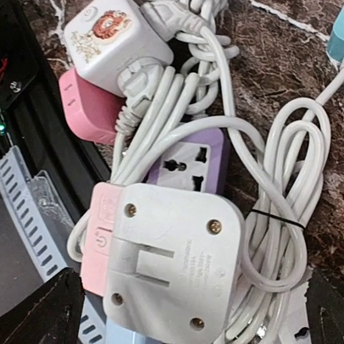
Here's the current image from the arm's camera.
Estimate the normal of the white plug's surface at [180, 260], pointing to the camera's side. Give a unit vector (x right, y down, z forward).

[-0.36, -0.11, -0.93]

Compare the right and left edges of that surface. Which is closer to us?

right

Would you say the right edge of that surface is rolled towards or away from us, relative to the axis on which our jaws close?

towards

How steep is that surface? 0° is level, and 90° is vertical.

2 deg

